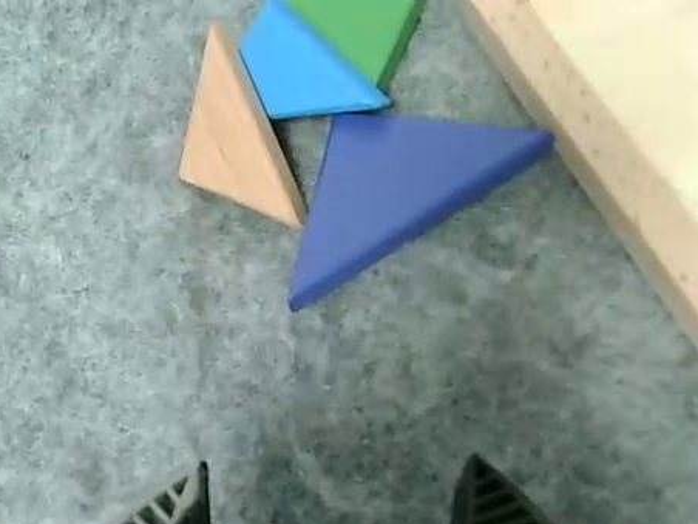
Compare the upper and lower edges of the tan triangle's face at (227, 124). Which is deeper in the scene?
upper
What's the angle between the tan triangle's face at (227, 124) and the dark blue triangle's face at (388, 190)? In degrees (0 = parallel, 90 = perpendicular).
9 degrees
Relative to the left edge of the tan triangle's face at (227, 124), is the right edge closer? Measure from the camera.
yes
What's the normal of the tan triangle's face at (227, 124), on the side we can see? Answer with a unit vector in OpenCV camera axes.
(-0.26, -0.28, -0.93)
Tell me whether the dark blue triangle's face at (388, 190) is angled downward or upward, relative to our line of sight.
up
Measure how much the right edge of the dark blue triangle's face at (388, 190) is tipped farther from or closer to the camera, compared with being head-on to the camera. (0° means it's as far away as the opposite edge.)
10 degrees closer
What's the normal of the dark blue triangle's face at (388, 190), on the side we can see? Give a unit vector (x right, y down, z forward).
(-0.20, -0.42, -0.89)
